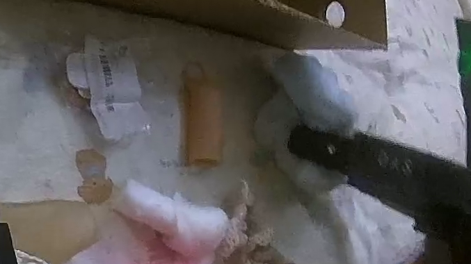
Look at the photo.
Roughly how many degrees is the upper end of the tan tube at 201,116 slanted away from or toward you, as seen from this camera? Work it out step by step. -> Ends: upper 200,63; lower 200,168
Axis, lower to upper (right, down, forward): (-0.03, -0.91, 0.42)
Result: 27° away from me
